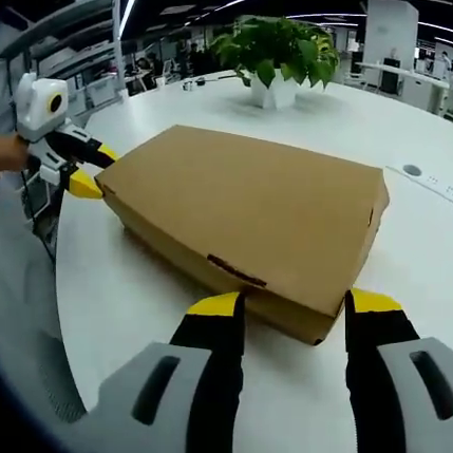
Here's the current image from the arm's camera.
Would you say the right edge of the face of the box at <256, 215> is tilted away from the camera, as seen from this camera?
No
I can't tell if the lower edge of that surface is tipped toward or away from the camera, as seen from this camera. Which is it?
Toward the camera
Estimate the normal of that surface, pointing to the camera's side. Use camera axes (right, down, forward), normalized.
(-0.20, -0.67, -0.72)
